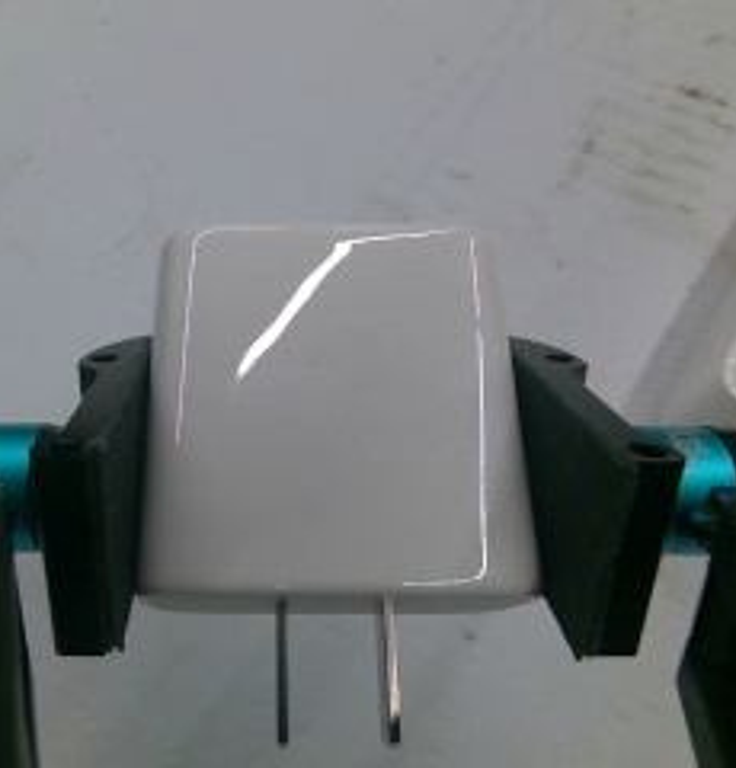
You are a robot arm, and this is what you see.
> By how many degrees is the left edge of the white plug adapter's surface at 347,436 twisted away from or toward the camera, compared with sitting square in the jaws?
1 degree away from the camera
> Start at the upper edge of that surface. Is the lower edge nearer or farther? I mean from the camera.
Nearer
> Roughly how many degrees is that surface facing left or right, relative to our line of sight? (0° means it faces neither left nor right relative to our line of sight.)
6 degrees right
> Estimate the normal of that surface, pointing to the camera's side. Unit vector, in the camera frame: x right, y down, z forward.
(0.12, -0.32, -0.94)
